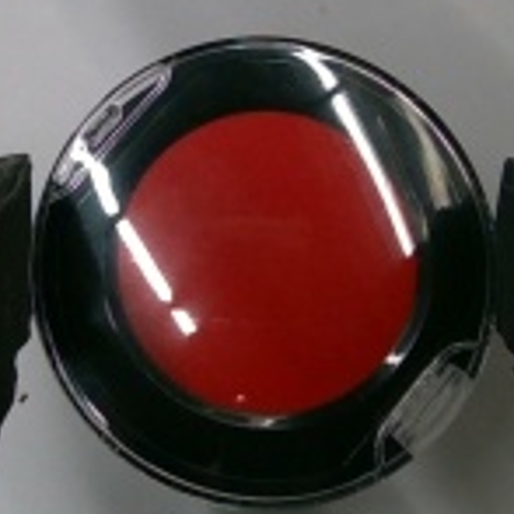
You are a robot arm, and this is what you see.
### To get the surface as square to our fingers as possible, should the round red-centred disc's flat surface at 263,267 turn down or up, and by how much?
turn it down by 32 degrees

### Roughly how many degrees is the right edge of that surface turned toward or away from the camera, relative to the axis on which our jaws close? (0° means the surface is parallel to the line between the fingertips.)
toward the camera by 2 degrees

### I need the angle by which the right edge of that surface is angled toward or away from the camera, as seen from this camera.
away from the camera by 4 degrees

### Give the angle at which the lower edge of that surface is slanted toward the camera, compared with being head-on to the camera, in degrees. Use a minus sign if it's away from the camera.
5

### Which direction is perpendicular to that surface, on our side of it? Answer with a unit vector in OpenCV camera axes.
(0.06, -0.10, -0.99)

